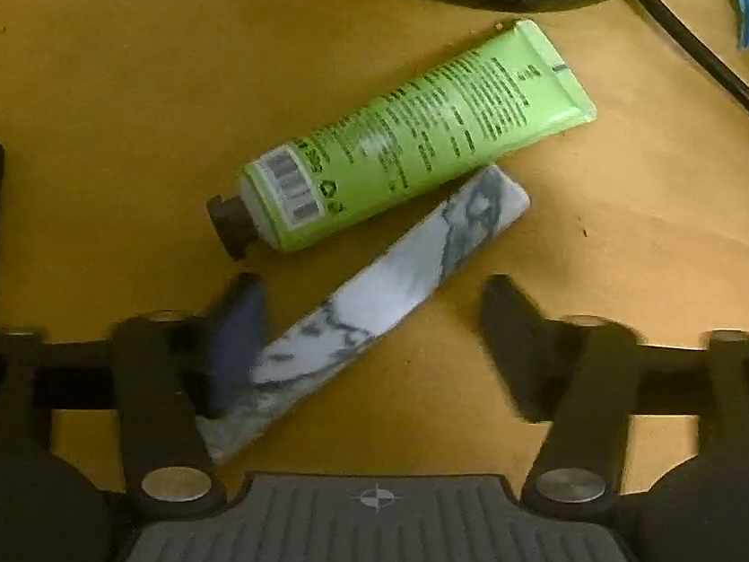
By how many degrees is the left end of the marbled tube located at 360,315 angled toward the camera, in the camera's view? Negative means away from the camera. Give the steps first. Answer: Ends: left 206,450; right 509,173
Axis, right to left (right, down, forward): [-0.72, 0.67, -0.15]
Result: 7
